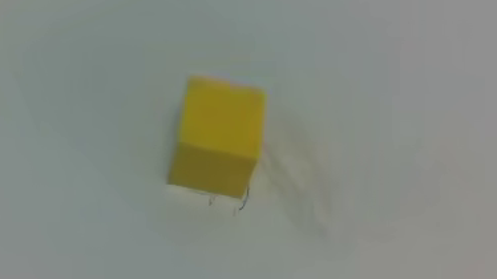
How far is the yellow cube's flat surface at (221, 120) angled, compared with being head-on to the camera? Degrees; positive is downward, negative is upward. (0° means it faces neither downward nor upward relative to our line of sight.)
-35
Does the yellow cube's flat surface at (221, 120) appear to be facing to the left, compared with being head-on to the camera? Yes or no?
no
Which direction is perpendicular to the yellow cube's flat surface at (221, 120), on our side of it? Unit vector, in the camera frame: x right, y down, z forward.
[0.18, -0.55, -0.82]
